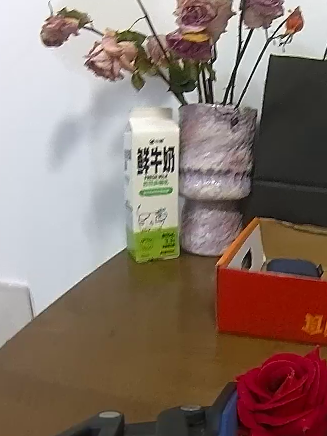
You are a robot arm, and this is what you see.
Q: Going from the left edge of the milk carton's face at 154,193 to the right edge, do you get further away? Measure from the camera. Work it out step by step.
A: Normal (right, down, forward): (0.28, 0.20, -0.94)
Result: Yes.
